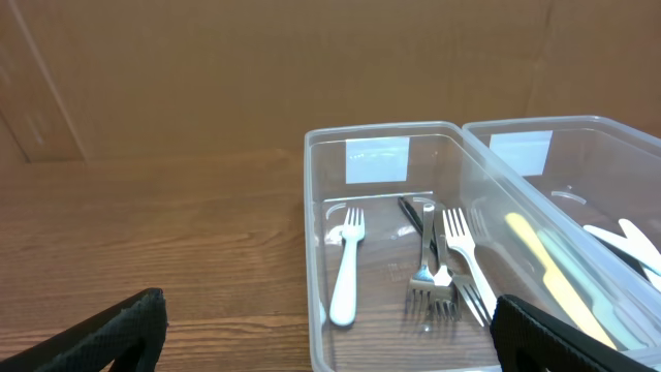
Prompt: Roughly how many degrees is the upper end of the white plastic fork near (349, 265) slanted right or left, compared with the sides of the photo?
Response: Right by 7 degrees

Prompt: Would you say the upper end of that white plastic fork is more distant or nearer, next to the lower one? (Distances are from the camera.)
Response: More distant

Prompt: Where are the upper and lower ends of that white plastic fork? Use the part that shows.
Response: (356, 208) and (341, 326)

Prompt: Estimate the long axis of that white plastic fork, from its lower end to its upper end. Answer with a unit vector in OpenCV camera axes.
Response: [0.13, -0.52, 0.84]

